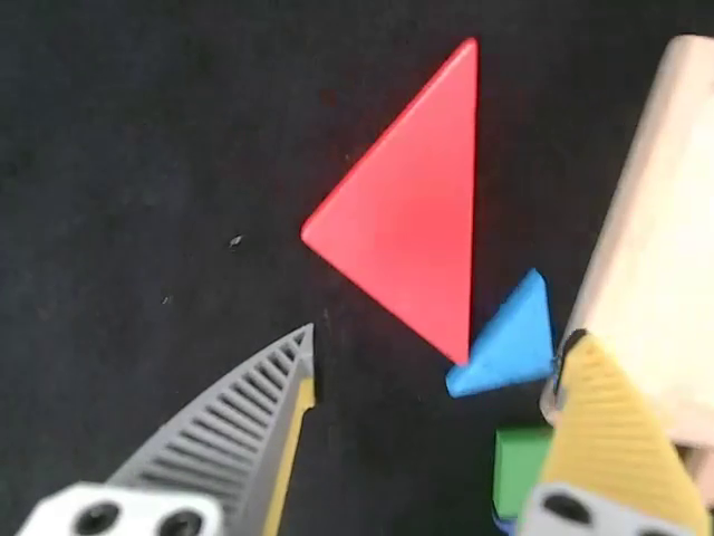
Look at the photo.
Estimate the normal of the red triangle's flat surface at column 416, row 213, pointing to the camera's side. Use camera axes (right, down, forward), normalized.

(0.04, 0.40, -0.92)

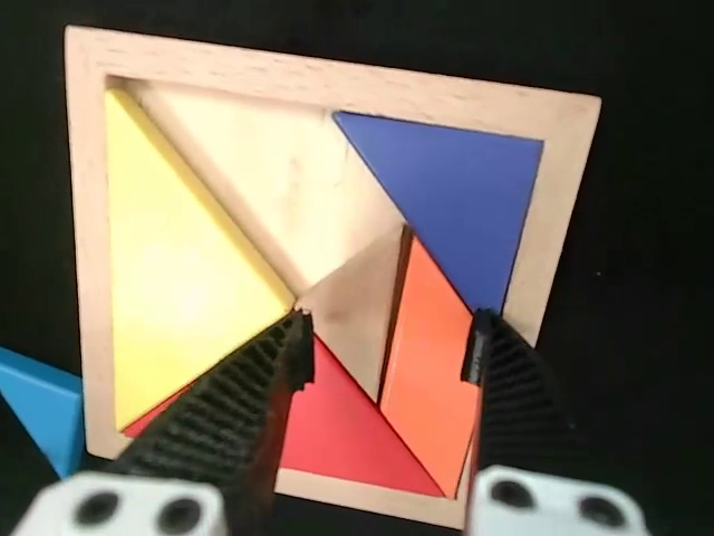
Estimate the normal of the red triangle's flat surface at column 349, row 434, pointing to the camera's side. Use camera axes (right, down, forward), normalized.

(-0.17, 0.31, -0.94)

